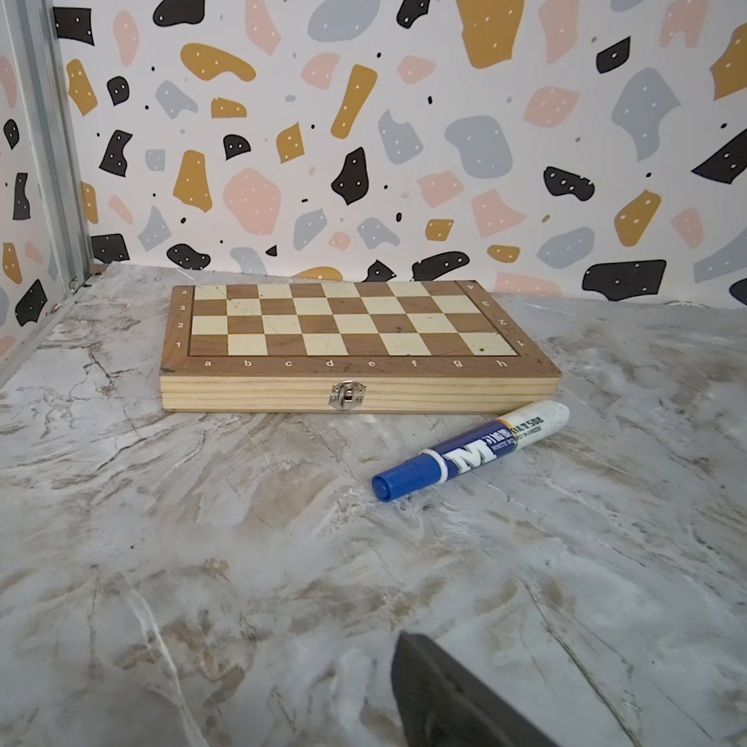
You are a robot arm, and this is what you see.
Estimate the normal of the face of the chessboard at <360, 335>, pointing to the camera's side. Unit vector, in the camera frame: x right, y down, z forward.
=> x=0.19, y=-0.80, z=-0.56
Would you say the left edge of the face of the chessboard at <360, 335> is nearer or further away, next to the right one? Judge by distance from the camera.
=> Nearer.
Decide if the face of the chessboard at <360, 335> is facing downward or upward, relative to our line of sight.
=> Upward.
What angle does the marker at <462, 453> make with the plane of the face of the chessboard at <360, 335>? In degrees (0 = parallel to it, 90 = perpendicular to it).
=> 3°.
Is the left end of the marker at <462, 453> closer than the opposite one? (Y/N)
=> Y
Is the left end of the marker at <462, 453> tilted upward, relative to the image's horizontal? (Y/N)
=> N
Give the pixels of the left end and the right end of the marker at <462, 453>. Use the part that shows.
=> <374, 491> and <568, 407>
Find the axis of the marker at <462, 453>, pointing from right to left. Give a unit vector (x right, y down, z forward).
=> x=-0.77, y=0.29, z=-0.57
